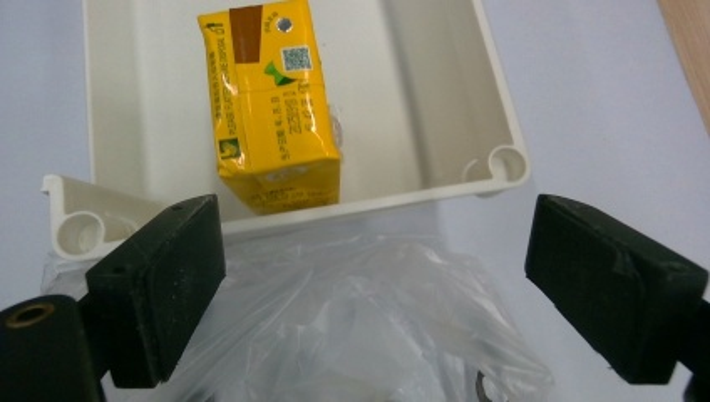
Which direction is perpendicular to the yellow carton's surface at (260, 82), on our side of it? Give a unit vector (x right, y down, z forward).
[0.03, -0.21, -0.98]
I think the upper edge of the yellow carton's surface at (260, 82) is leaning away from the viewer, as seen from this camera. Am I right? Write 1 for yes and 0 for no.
1
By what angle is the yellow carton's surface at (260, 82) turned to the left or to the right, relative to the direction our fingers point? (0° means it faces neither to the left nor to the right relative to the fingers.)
1 deg right.
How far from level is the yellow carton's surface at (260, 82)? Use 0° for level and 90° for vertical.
3 deg.
